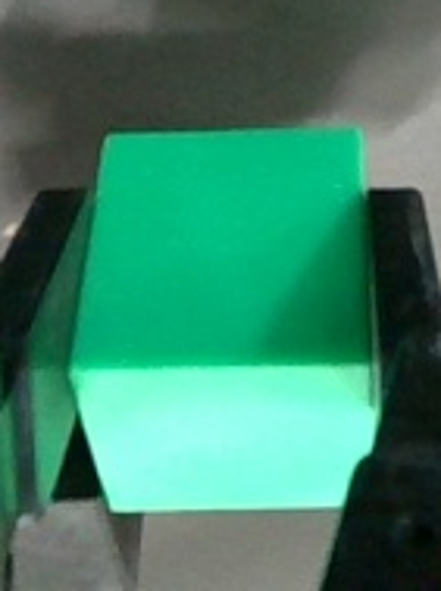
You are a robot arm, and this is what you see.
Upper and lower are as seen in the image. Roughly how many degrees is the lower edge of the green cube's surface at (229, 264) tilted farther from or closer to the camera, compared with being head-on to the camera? 34° closer
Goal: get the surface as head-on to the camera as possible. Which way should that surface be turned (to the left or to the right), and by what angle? turn it 3° right
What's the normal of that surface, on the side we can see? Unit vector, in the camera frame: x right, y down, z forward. [-0.05, -0.55, -0.84]
